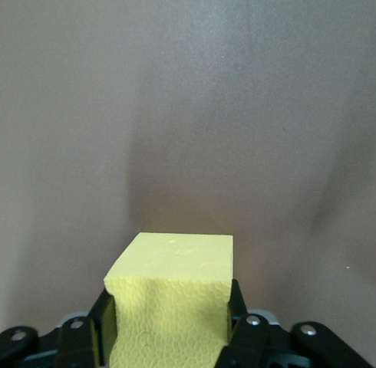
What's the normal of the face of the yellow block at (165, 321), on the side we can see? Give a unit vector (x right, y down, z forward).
(-0.12, 0.07, -0.99)
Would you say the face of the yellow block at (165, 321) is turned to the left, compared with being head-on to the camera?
yes
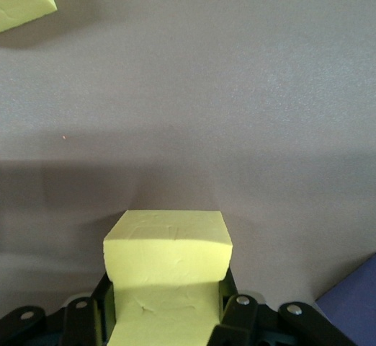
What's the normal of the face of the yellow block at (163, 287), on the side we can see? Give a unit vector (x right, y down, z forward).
(0.01, 0.09, -1.00)
